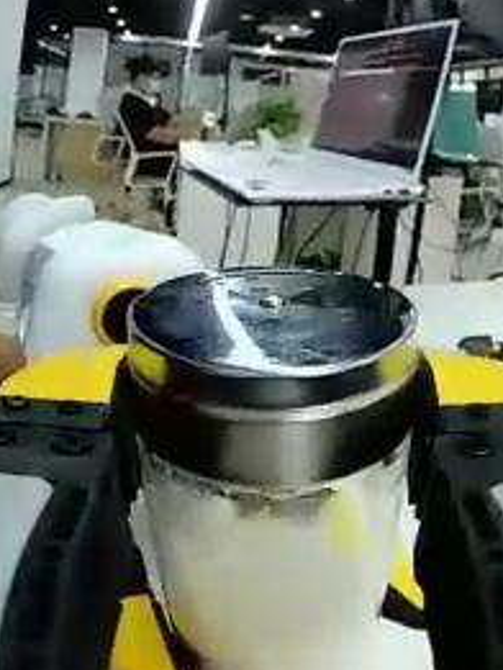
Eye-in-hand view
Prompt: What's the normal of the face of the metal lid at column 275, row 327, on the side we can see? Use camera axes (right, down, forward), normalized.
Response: (0.00, -0.81, -0.58)

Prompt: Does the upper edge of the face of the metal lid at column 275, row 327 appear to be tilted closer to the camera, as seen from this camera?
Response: No.

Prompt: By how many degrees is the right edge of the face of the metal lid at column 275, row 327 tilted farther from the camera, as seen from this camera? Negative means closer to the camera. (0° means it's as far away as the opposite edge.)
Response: 2

